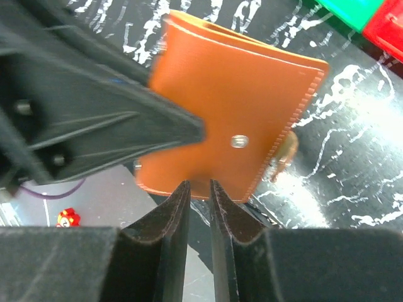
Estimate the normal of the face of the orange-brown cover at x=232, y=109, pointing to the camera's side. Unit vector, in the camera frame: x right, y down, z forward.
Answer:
(0.07, 0.66, -0.75)
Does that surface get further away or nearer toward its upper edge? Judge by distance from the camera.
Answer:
nearer
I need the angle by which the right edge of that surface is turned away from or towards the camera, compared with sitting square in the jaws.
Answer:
away by 4°
